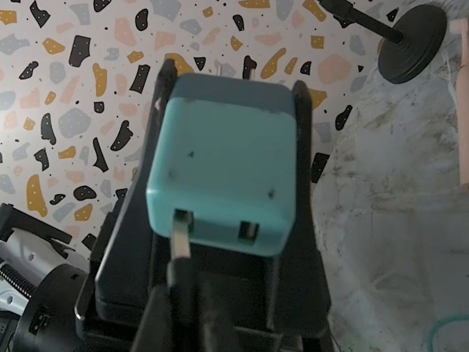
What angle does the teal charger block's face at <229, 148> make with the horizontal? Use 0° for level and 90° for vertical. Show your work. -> Normal (right, down, forward): (0.10, -0.47, -0.87)
Up: (-0.88, -0.39, -0.27)
Result: 71°
